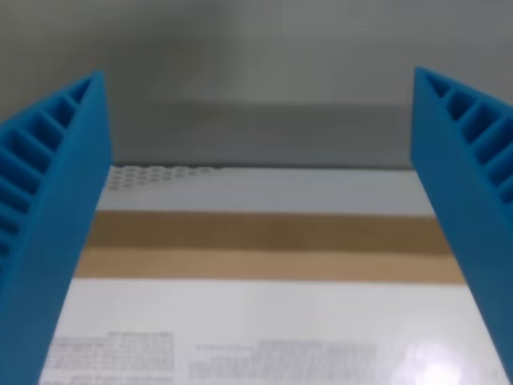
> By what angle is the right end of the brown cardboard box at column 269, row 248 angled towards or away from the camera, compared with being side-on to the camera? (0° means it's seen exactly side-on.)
away by 2°
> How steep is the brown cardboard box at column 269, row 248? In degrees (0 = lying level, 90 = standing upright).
0°
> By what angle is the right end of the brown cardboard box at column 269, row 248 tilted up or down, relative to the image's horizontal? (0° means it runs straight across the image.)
down by 1°
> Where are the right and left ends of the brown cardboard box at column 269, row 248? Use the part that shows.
column 461, row 253 and column 79, row 244
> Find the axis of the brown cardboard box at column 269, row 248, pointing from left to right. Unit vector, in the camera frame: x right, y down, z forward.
x=1.00, y=0.02, z=0.01
